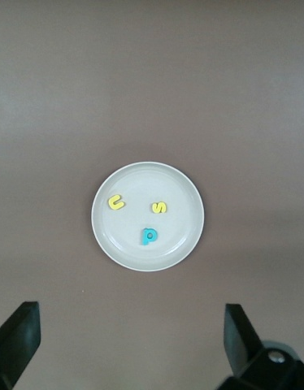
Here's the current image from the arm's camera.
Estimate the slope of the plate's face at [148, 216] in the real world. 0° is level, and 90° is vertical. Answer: 0°
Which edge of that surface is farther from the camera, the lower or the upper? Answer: Lower
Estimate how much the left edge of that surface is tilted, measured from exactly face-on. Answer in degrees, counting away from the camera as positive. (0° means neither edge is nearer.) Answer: 1
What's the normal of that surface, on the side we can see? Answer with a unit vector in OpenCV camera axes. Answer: [0.00, 0.14, -0.99]
